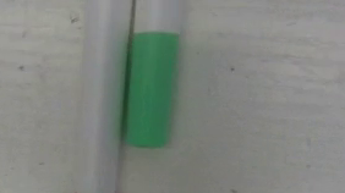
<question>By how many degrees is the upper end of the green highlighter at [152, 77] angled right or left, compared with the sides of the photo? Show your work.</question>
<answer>Ends: upper [158, 0]; lower [147, 146]
Result: Right by 4 degrees</answer>
